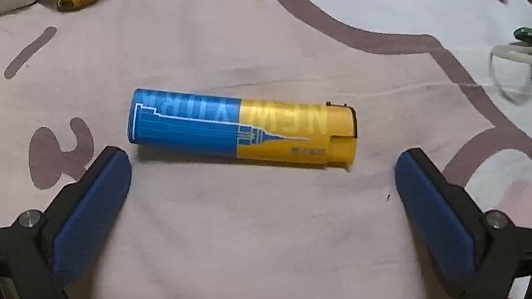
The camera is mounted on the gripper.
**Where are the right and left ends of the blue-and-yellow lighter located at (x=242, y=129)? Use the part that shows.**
(x=356, y=139) and (x=129, y=113)

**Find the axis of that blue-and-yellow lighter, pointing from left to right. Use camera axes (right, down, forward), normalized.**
(0.99, 0.10, 0.08)

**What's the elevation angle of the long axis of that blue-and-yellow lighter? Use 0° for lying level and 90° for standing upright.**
2°.

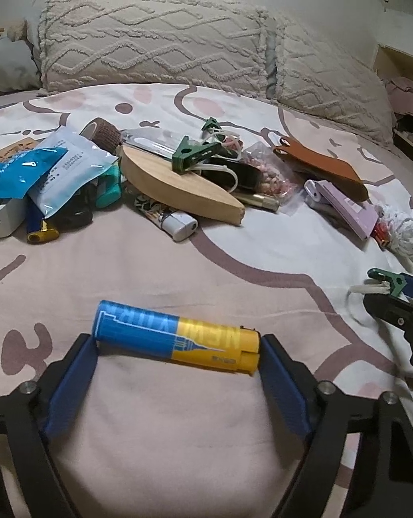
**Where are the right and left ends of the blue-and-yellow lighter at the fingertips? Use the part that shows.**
(x=259, y=356) and (x=94, y=317)

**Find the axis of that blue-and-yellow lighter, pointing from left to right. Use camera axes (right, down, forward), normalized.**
(0.97, 0.23, 0.06)

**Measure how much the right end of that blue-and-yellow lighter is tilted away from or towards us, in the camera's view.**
1° away from us.

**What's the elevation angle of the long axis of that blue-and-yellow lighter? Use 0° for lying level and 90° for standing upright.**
1°.

